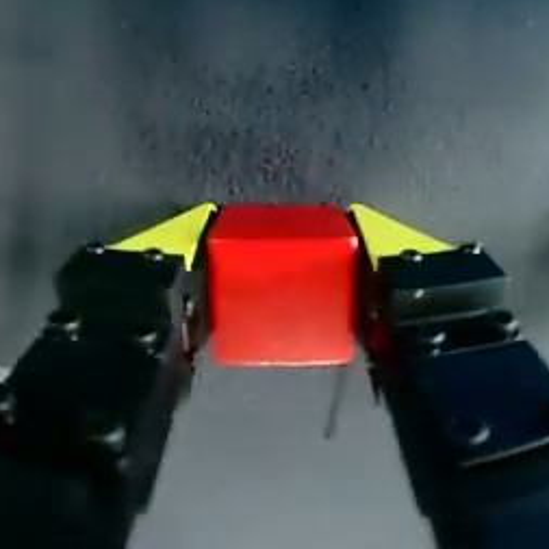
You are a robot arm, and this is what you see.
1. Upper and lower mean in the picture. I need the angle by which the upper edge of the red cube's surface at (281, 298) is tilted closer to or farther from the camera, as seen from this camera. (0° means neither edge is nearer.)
closer by 25°
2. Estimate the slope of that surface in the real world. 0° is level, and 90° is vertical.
3°
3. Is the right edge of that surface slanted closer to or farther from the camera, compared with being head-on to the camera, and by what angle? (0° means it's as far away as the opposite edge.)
closer by 2°
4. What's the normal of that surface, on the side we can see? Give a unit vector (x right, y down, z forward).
[-0.05, 0.38, -0.92]
